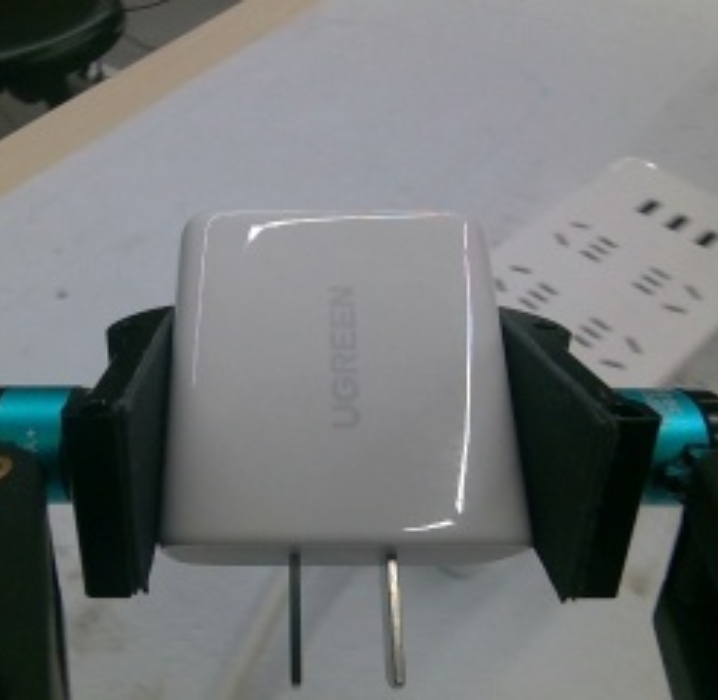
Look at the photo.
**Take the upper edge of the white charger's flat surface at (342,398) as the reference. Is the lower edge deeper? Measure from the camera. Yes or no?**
No

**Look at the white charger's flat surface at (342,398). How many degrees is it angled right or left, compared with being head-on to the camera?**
5° right

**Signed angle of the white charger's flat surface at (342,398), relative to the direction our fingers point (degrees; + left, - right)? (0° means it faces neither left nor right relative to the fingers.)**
1

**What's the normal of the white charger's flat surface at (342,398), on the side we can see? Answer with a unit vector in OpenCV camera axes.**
[0.11, -0.39, -0.92]

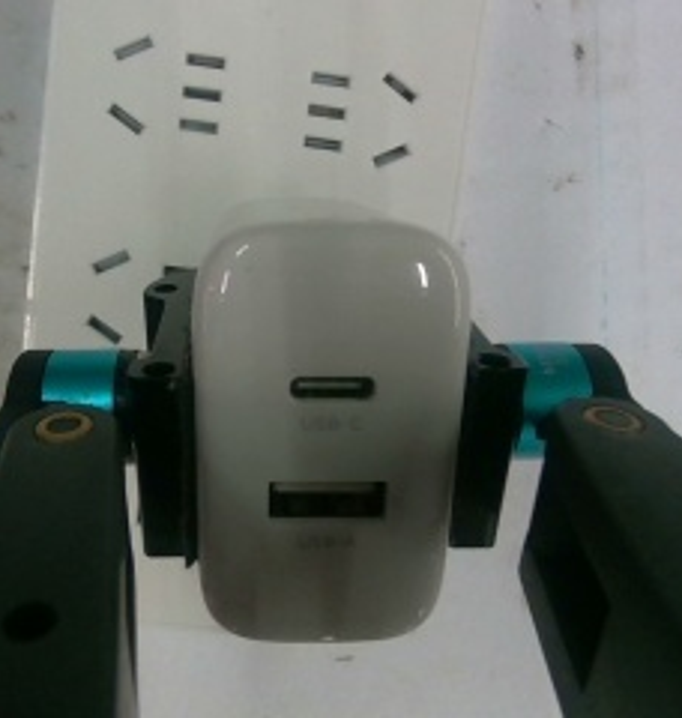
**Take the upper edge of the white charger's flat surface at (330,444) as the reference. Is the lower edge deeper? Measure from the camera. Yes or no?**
Yes

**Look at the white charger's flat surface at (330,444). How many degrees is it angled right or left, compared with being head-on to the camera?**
7° right

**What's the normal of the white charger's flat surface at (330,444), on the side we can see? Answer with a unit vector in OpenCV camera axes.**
[0.13, 0.24, -0.96]

